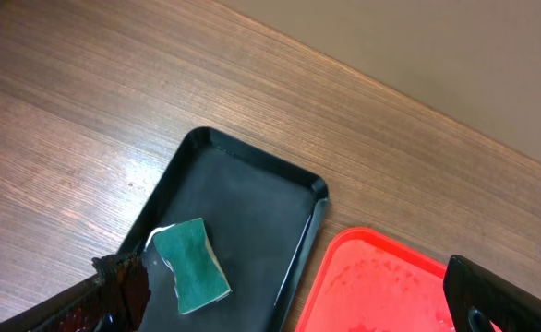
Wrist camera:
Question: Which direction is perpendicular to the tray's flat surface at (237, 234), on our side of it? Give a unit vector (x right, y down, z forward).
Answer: [0.11, -0.32, -0.94]

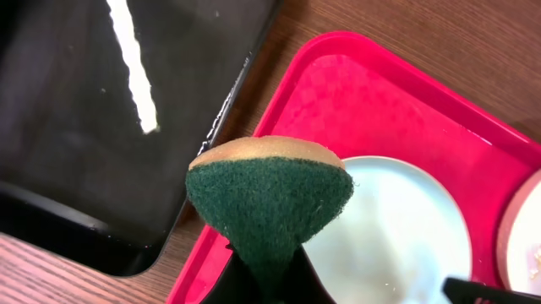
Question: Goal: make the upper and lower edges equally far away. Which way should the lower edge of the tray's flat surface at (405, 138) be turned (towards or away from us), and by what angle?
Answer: turn it 2 deg away from us

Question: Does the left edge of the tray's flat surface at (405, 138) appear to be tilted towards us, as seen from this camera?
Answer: yes

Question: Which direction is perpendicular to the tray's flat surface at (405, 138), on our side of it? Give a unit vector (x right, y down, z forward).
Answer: [0.13, 0.01, -0.99]

